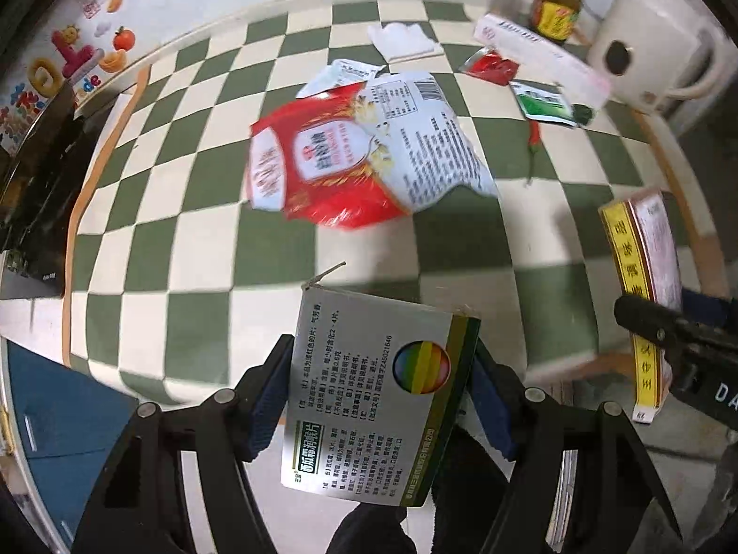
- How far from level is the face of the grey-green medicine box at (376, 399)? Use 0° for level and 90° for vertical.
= 11 deg
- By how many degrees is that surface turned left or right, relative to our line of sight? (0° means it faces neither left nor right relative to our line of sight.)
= right by 1 deg
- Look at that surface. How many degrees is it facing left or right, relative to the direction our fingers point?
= right by 1 deg
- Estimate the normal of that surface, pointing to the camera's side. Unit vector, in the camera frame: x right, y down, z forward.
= (0.00, -0.07, -1.00)
